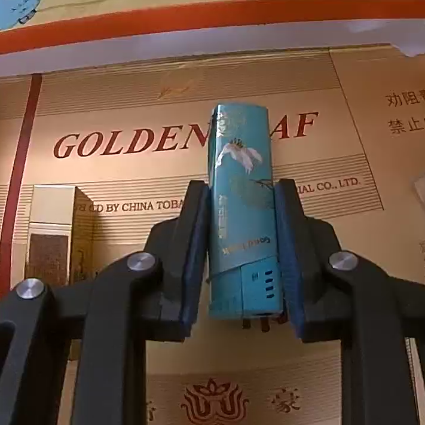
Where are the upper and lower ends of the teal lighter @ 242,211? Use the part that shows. 239,103 and 245,318
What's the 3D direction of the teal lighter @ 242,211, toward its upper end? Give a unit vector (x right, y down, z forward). [0.02, -0.92, 0.39]
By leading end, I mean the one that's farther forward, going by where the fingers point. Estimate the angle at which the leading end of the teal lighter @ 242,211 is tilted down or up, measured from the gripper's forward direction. Up by 34 degrees.
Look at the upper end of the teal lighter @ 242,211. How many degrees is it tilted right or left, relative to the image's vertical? Left by 2 degrees.
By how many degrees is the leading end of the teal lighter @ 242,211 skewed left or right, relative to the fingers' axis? Left by 1 degree.
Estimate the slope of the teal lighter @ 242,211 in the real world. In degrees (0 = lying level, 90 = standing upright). 5 degrees.
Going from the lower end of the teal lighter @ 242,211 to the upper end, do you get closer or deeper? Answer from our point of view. Deeper.
